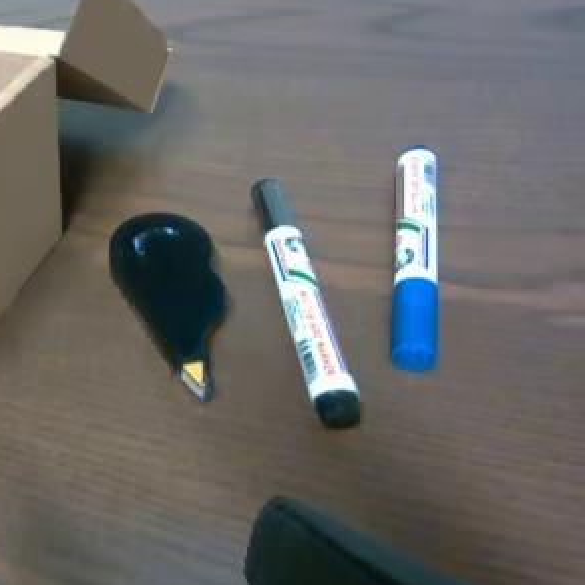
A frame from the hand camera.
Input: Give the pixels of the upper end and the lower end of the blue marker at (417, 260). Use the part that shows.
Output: (418, 147) and (415, 371)
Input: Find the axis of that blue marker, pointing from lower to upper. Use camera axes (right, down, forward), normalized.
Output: [0.10, -0.71, 0.70]
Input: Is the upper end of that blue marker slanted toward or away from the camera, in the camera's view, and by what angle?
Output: 48° away from the camera
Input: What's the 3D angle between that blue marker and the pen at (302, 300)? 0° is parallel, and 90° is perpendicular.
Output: 17°
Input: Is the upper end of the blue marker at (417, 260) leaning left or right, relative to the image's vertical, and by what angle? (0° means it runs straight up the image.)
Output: 1° right
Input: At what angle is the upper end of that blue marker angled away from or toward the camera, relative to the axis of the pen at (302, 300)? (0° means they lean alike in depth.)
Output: 4° away from the camera
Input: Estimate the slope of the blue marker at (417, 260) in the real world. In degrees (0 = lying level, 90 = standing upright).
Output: 2°
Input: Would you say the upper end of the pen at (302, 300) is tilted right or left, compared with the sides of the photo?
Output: left
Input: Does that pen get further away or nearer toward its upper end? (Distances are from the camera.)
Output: further away
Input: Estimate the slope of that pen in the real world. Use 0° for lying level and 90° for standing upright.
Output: 1°
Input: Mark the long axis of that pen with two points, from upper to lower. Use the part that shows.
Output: (264, 179) and (341, 427)
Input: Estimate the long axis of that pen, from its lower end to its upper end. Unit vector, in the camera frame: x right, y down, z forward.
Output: [-0.19, -0.70, 0.69]
